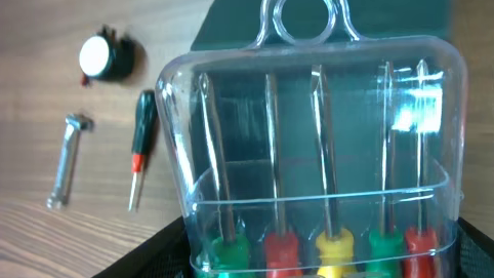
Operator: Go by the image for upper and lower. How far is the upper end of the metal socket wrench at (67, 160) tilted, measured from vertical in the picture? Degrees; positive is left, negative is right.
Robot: -12
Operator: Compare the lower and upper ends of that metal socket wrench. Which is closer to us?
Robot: The upper end.
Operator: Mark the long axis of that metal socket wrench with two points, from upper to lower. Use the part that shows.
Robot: (76, 113) and (56, 208)
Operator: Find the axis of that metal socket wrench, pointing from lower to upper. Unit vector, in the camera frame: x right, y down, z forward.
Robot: (0.22, -0.96, -0.19)
